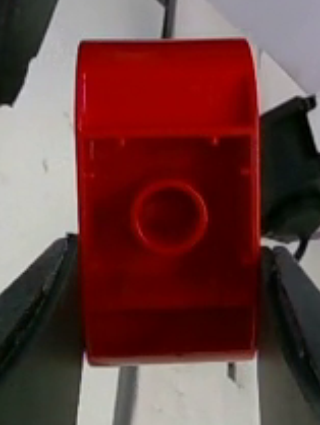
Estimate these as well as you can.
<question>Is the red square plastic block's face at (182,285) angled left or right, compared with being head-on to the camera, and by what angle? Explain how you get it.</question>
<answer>Normal (right, down, forward): (0.00, 0.21, -0.98)
Result: 2 degrees right</answer>
